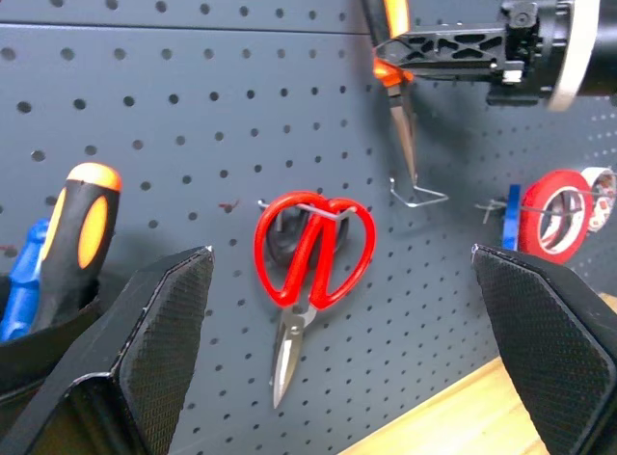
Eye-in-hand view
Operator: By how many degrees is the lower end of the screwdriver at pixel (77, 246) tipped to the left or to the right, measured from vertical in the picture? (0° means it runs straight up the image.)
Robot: 14° left
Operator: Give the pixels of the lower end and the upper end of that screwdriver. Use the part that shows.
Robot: (55, 333) and (97, 163)
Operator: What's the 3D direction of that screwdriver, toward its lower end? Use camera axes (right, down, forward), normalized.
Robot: [-0.22, 0.97, -0.03]
